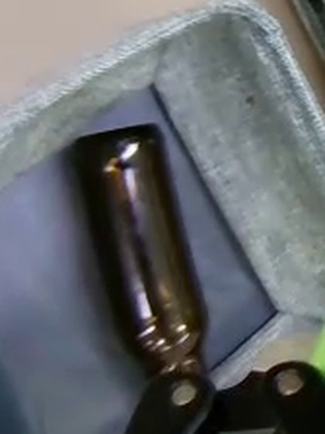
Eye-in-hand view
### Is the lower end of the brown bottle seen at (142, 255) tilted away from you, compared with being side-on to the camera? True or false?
true

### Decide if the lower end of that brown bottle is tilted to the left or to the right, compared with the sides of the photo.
to the right

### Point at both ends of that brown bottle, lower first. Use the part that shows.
(183, 377) and (111, 130)

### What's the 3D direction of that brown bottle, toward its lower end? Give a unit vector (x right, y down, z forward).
x=0.24, y=0.95, z=0.20

